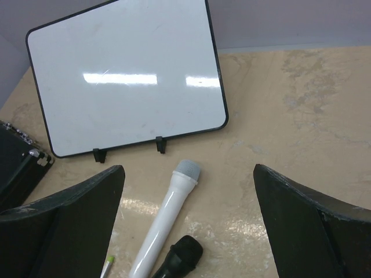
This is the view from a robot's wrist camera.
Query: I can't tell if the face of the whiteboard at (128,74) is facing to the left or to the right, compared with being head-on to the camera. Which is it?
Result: Left.
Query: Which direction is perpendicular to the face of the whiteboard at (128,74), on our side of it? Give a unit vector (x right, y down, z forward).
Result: x=-0.24, y=0.11, z=-0.97
